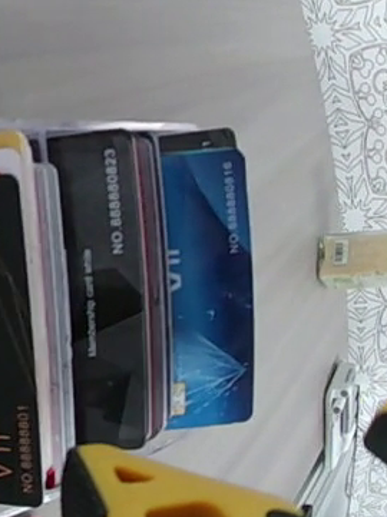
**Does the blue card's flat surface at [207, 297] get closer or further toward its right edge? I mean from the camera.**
Further

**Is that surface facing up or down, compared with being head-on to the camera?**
Down

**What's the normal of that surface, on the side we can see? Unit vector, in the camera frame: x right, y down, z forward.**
[0.13, 0.08, -0.99]

